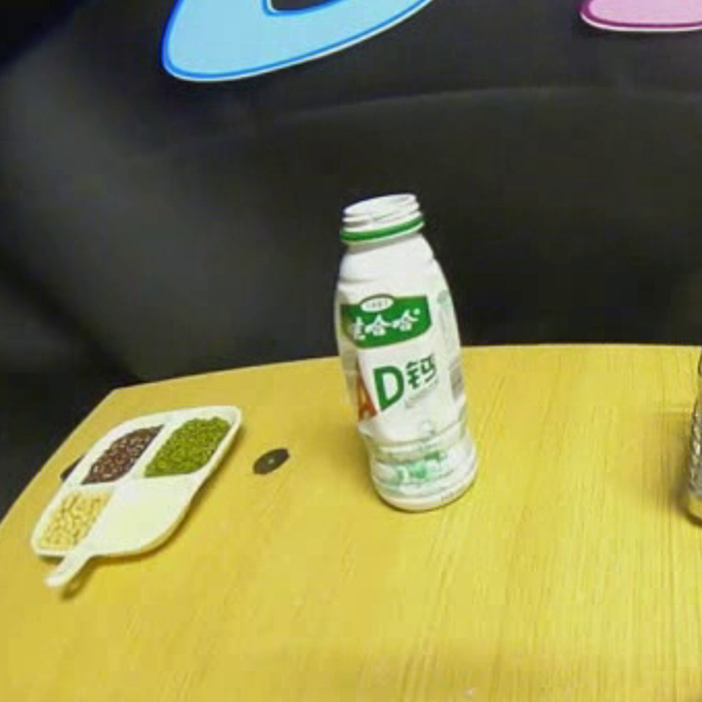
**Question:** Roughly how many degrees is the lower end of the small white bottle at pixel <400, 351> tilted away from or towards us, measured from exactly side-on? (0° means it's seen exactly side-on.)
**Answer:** away by 20 degrees

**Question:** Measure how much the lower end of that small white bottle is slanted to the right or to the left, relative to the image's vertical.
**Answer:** right by 10 degrees

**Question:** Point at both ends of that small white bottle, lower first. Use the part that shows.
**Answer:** <434, 507> and <382, 196>

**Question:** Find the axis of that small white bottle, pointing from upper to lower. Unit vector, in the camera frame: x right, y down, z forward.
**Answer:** (0.22, 0.93, 0.31)

